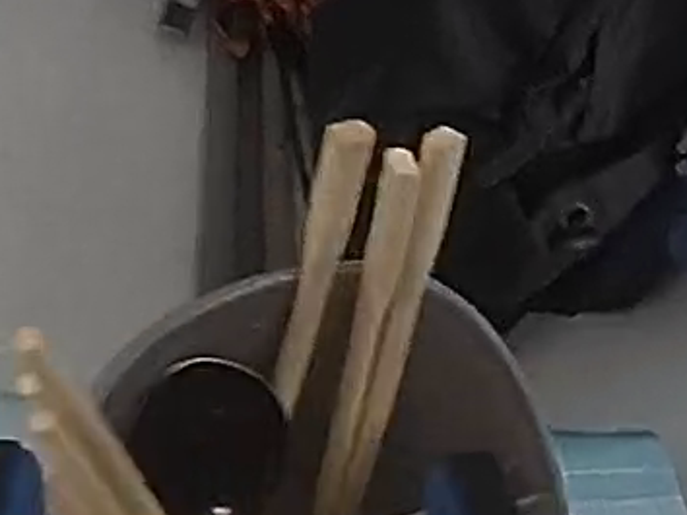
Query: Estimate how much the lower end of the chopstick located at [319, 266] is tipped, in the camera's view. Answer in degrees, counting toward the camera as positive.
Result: -39
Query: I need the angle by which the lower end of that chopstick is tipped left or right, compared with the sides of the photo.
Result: 15° left.
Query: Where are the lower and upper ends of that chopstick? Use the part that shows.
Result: [280, 411] and [357, 120]
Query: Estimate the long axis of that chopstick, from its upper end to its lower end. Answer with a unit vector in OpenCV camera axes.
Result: (-0.21, 0.76, 0.61)
